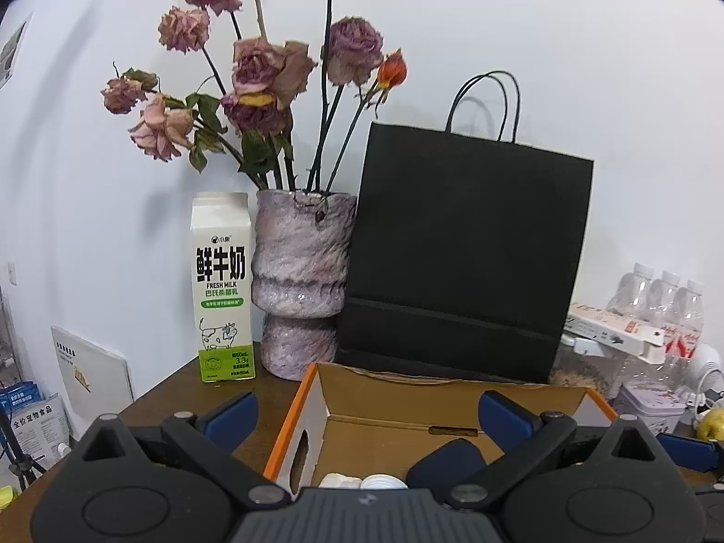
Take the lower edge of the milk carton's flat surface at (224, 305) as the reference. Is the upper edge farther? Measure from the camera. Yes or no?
No
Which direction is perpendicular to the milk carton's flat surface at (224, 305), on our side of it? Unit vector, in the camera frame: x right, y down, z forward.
[0.41, 0.22, -0.88]
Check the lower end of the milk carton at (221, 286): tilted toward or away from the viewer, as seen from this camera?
Away
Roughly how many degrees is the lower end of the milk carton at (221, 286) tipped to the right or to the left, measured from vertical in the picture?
Right by 3°
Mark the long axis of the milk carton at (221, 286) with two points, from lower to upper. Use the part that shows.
(230, 380) and (220, 192)
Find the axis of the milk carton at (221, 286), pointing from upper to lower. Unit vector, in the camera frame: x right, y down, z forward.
[-0.05, 0.98, 0.19]
